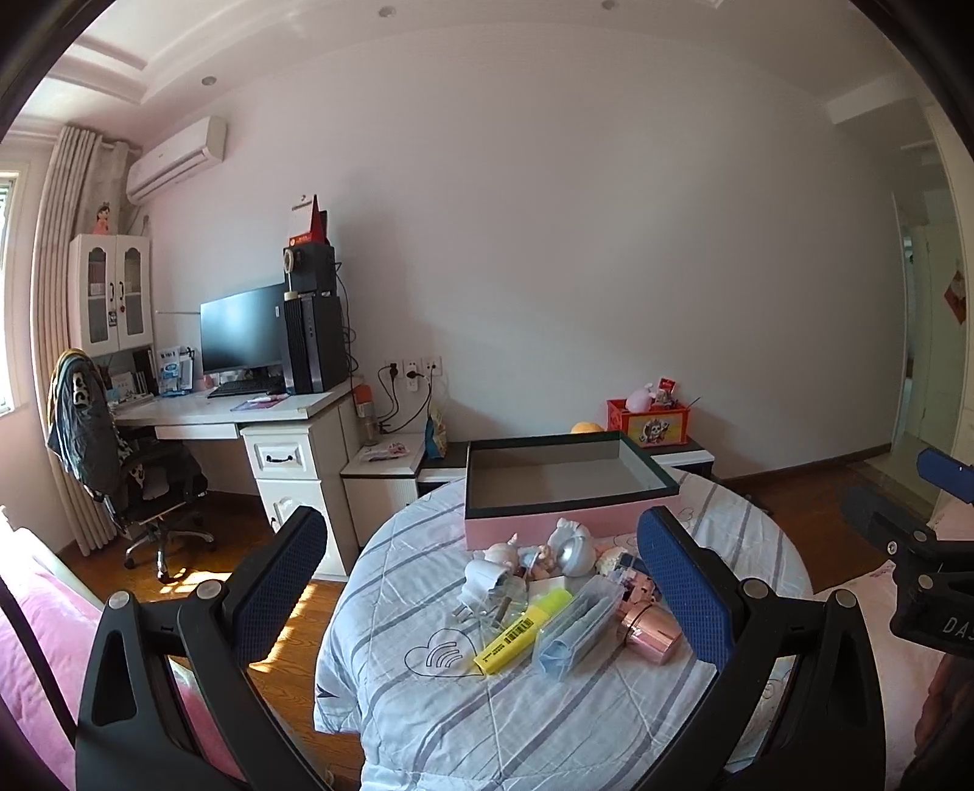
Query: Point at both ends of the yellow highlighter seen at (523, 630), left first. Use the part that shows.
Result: (480, 669) and (564, 588)
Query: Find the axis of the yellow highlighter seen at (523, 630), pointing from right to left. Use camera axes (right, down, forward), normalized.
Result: x=-0.71, y=0.53, z=-0.46
